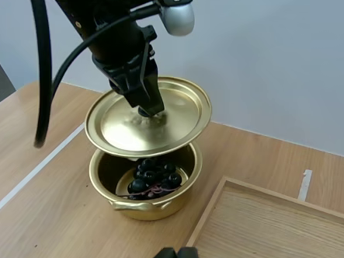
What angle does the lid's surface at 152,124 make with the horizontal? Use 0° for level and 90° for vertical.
6°

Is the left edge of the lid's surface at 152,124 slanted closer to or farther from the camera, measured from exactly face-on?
farther

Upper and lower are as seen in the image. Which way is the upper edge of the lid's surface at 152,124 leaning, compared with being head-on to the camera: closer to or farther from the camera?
farther

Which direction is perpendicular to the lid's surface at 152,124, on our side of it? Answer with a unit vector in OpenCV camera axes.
x=-0.15, y=-0.70, z=-0.70

